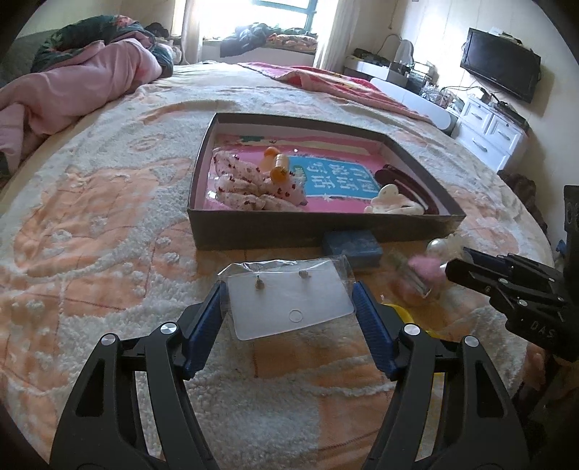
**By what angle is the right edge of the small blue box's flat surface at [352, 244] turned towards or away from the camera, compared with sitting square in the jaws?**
away from the camera by 5°

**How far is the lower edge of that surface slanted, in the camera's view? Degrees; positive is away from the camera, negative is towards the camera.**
-43

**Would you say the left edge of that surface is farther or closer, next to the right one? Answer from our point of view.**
closer

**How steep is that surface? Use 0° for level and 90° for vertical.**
3°

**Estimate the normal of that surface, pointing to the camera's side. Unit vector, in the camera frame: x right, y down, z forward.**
x=0.11, y=-0.68, z=-0.72

